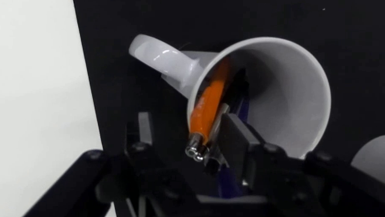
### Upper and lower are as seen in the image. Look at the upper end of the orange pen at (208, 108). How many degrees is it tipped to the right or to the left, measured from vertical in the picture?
20 degrees right

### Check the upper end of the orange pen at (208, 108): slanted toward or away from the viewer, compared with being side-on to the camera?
away

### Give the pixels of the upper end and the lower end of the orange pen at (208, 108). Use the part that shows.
(226, 56) and (189, 158)

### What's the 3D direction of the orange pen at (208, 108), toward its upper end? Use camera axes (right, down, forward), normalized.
[0.23, -0.53, 0.82]

